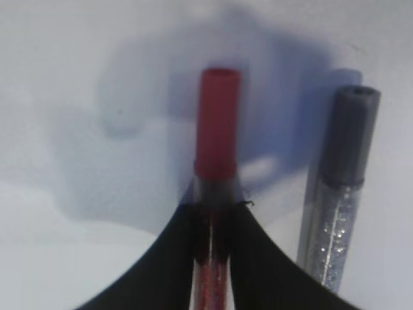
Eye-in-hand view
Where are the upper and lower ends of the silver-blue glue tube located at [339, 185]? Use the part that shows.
[359, 86] and [320, 287]
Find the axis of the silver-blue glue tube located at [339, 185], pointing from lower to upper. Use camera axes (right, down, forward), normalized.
x=-0.02, y=-0.89, z=-0.46
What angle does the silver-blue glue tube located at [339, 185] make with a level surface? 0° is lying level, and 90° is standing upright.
1°
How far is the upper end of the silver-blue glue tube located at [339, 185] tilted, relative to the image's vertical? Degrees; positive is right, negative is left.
11
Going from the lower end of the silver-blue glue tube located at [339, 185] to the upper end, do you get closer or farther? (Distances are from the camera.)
closer
